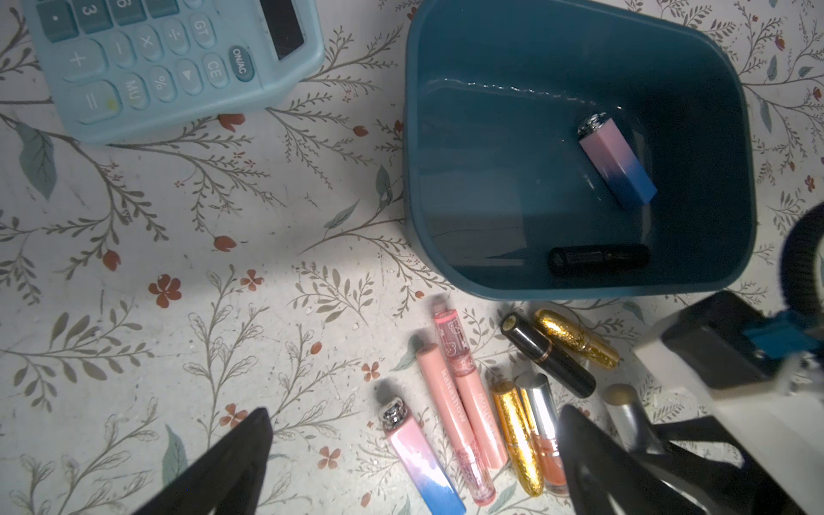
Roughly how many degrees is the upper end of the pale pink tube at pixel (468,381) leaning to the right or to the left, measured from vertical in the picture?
19° to the left.
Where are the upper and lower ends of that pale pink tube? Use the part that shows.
(443,310) and (499,468)
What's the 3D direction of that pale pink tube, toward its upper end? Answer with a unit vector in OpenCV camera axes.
[-0.35, -0.93, -0.04]
